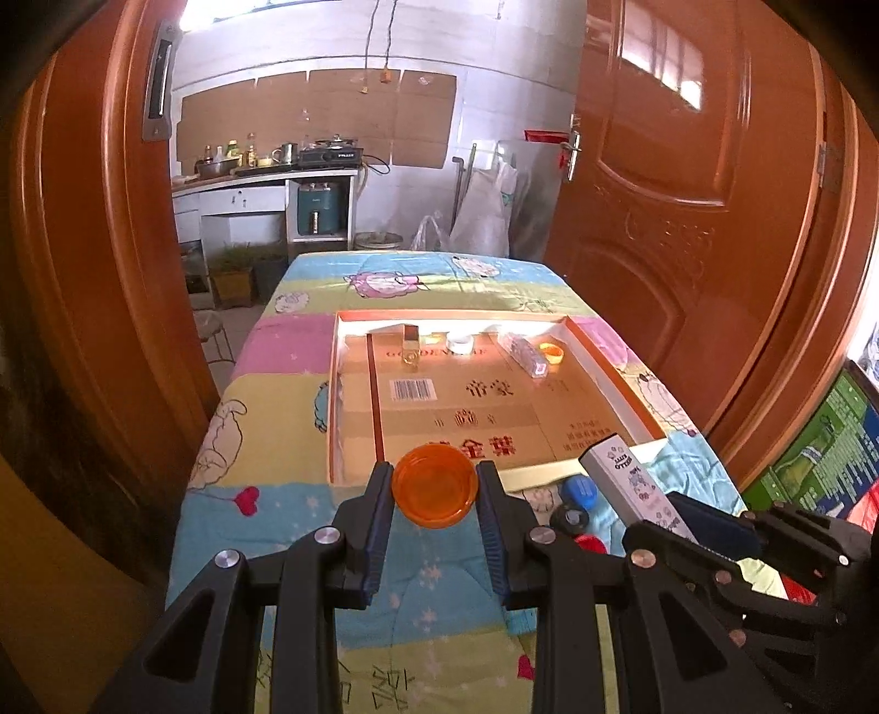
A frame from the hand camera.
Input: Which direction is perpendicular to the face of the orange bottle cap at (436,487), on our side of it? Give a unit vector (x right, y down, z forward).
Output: x=-0.08, y=-0.41, z=-0.91
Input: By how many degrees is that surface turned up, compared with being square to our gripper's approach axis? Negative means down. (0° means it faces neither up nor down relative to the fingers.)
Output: 35
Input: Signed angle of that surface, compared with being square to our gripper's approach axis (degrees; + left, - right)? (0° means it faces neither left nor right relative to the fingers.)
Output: 7
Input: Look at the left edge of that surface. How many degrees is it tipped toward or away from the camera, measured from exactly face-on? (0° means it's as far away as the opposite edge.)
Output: Away by 5°
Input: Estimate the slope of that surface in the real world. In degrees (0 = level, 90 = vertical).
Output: 33°
